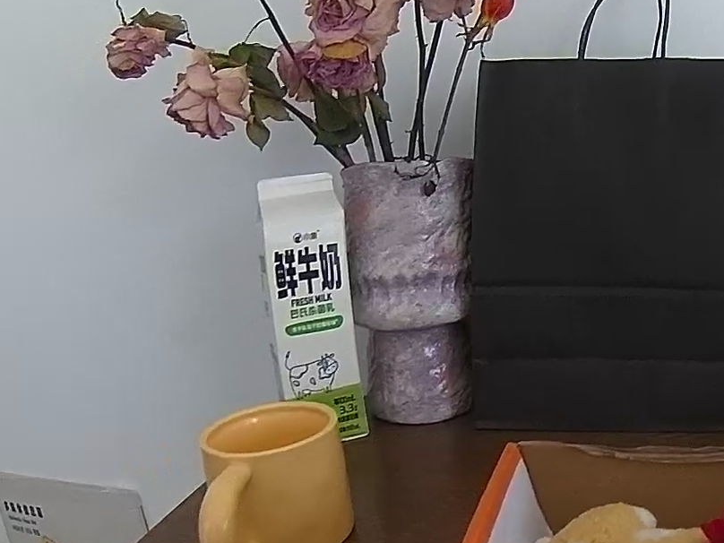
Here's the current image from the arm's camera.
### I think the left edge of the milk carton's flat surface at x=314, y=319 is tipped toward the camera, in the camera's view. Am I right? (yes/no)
yes

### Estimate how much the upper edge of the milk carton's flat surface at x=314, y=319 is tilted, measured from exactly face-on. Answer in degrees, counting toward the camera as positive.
8

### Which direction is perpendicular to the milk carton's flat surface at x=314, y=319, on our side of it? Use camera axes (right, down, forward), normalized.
x=0.25, y=0.07, z=-0.97

